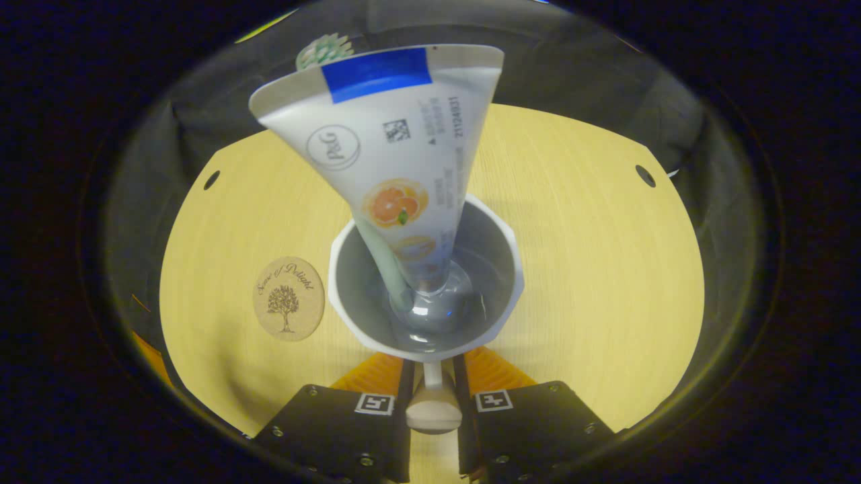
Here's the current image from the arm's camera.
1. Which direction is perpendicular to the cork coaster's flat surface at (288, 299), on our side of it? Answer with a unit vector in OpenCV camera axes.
(-0.03, -0.35, -0.94)
